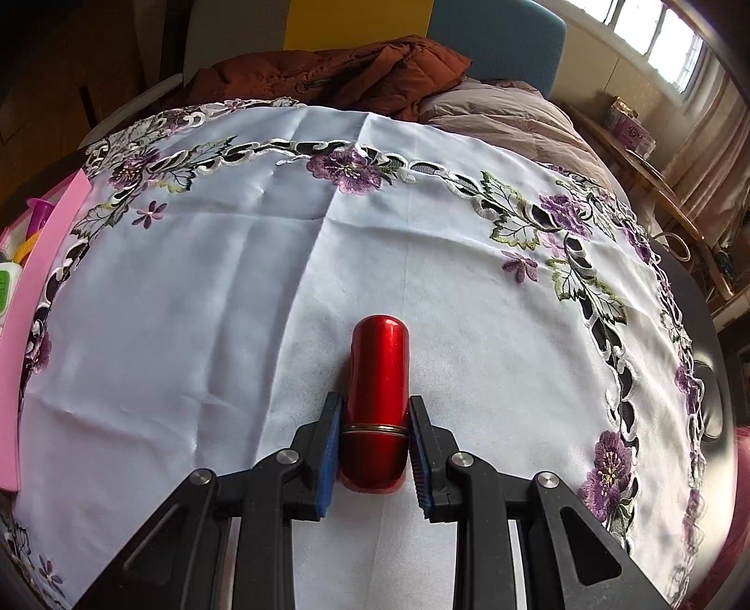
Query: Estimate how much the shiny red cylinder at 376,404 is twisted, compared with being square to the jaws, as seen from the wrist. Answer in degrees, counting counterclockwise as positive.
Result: -7
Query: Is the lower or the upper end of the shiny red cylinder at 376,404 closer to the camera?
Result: Lower.
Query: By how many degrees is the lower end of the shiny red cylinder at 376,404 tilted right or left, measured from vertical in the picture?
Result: 6° left.
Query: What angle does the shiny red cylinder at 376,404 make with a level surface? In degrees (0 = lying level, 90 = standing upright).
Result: 2°.
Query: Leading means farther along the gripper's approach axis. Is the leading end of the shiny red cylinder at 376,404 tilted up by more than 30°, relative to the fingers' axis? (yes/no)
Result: Yes.
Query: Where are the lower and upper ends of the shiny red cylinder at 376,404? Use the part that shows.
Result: 367,492 and 385,315
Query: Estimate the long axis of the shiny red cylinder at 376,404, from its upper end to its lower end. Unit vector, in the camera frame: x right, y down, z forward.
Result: [-0.10, 0.86, -0.50]
